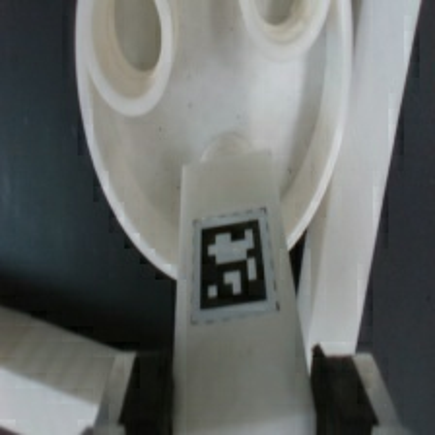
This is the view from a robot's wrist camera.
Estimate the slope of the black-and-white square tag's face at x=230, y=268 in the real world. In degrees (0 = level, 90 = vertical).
60 degrees
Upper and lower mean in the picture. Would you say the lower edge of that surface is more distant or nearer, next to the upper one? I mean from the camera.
nearer
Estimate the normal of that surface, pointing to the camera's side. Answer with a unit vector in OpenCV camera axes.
(-0.13, -0.68, -0.72)
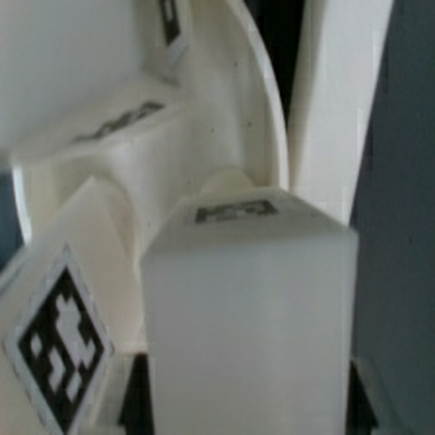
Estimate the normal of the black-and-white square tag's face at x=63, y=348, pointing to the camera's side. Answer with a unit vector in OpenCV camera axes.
(0.81, -0.34, -0.47)
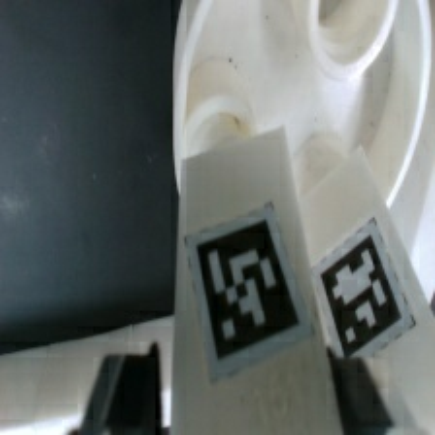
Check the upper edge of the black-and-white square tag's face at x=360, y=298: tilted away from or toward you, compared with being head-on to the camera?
away from me
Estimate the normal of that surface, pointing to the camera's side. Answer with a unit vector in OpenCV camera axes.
(-0.47, -0.45, -0.76)
